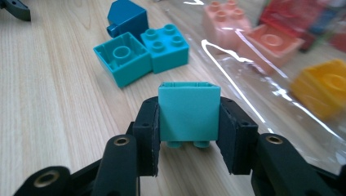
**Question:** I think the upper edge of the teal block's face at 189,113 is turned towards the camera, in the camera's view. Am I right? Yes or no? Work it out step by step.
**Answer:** Normal (right, down, forward): x=-0.02, y=0.12, z=-0.99
Result: yes

